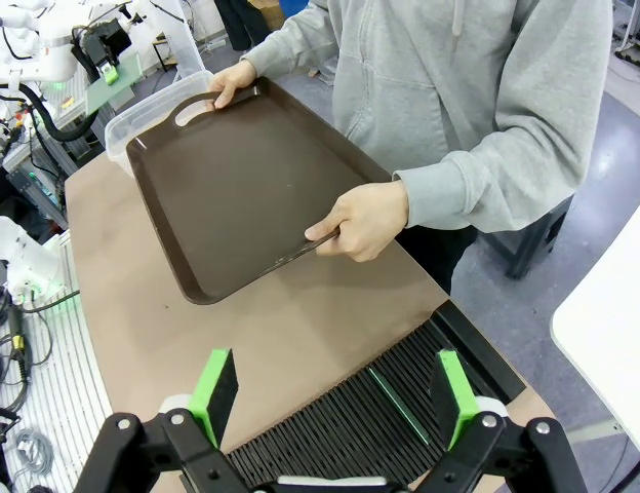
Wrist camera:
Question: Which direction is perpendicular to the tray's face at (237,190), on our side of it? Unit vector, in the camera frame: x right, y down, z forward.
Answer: (-0.04, -0.55, -0.83)

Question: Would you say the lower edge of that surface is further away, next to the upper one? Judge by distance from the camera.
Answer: no

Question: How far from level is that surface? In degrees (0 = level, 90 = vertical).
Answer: 7 degrees

